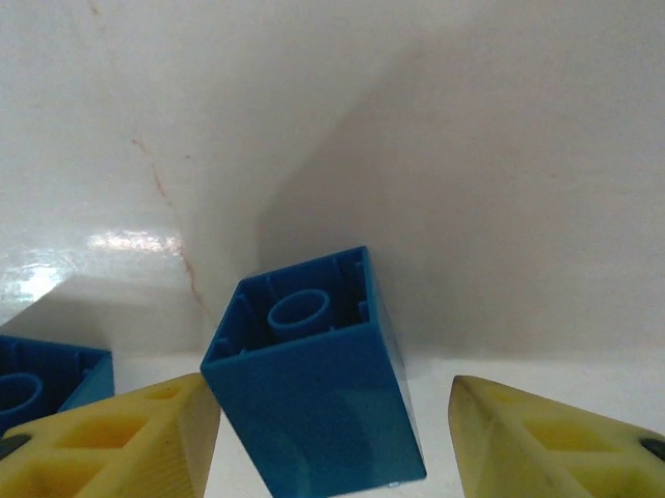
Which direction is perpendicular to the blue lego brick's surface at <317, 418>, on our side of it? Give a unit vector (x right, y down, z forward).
(0.00, 0.40, -0.91)
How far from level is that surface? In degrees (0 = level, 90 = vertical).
1 deg
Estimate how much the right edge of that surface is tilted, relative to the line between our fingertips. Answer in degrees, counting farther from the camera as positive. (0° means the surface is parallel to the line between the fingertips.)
0
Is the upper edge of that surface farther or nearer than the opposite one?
nearer
